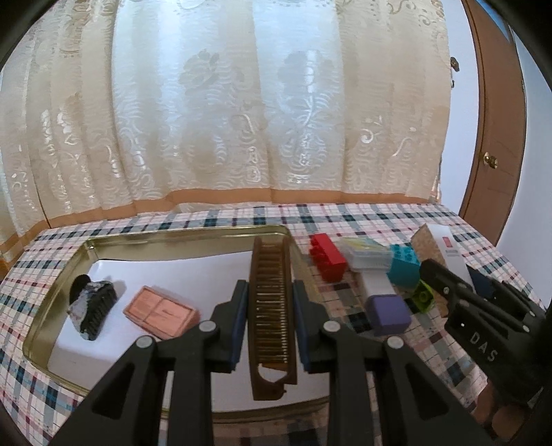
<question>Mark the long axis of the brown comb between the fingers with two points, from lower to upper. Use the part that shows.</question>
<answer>x=275, y=400 and x=267, y=236</answer>
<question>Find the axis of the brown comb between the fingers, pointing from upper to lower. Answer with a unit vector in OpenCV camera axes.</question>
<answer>x=0.06, y=0.72, z=-0.69</answer>
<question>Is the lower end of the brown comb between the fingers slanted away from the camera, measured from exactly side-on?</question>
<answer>No</answer>
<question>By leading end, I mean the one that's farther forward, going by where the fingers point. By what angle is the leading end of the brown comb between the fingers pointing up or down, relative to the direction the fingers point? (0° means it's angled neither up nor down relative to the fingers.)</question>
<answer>34 deg up</answer>
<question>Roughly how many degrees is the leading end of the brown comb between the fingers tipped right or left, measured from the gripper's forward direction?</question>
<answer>3 deg left</answer>
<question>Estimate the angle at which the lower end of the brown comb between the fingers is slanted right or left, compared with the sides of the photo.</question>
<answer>3 deg right</answer>
